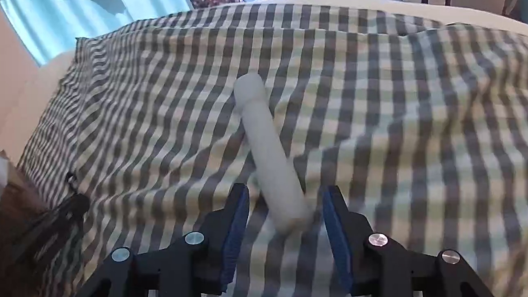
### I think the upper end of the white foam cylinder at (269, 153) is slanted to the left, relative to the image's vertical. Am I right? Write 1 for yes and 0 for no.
1

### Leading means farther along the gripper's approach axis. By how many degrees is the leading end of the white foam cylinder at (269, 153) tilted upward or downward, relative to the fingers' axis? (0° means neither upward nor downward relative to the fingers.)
Up by 37°

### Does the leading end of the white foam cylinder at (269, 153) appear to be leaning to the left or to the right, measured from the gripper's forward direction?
Left

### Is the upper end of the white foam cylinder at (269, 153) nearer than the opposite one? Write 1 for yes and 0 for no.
0

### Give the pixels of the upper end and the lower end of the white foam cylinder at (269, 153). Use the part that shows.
(244, 74) and (295, 232)

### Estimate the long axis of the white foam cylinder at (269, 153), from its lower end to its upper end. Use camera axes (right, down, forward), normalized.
x=-0.25, y=-0.80, z=0.55

